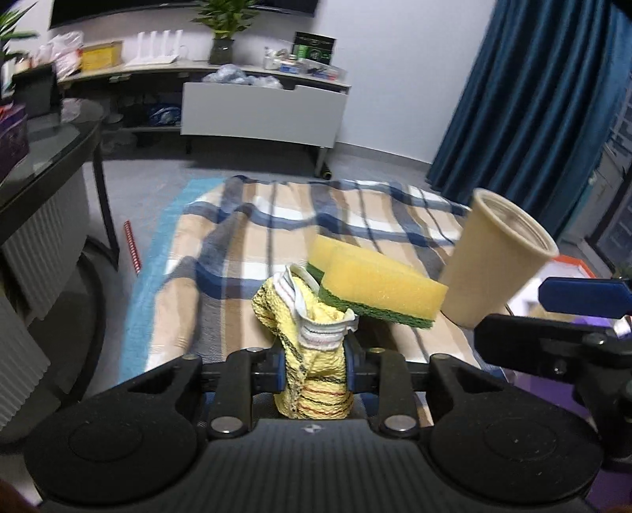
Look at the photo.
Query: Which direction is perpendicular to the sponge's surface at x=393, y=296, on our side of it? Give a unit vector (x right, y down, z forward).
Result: x=0.32, y=0.23, z=-0.92
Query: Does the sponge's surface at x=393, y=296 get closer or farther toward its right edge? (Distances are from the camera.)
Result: farther
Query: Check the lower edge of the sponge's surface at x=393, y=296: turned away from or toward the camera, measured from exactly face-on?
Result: away from the camera
